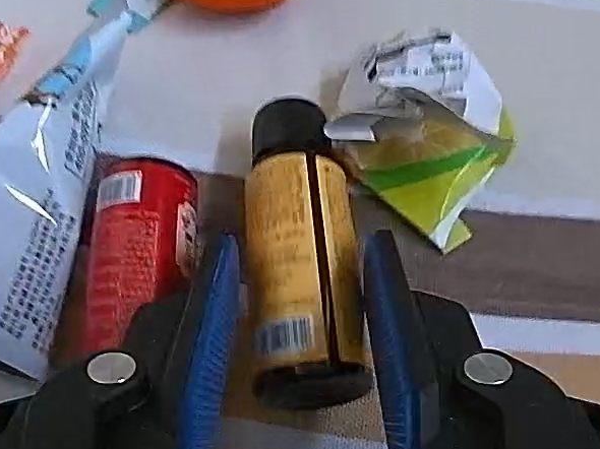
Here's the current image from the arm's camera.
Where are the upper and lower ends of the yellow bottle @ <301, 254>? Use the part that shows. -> <287, 97> and <315, 410>
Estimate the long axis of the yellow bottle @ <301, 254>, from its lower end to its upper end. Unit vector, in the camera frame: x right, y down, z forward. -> x=-0.07, y=-0.85, z=0.52
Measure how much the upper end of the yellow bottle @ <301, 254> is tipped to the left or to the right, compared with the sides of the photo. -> left by 5 deg
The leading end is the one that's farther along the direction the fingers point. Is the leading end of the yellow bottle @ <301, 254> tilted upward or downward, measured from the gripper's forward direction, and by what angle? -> up by 32 deg
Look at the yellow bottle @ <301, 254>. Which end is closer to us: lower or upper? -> lower
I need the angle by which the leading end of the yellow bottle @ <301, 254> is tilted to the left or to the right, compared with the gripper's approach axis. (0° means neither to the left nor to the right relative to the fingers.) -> left by 5 deg
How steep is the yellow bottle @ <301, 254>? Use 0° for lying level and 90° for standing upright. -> 1 deg
